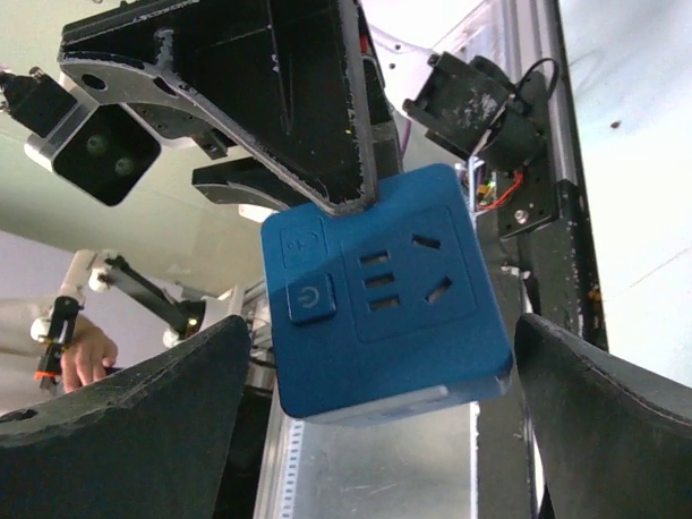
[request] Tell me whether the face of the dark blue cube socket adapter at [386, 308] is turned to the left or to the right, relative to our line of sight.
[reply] left
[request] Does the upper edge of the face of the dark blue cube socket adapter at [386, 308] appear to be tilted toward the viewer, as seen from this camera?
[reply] no
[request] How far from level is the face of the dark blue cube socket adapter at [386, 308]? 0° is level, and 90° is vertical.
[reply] 40 degrees
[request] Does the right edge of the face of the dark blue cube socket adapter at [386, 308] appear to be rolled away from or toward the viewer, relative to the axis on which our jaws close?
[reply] toward
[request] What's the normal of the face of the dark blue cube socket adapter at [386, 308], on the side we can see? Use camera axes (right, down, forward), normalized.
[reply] x=-0.29, y=-0.31, z=-0.91
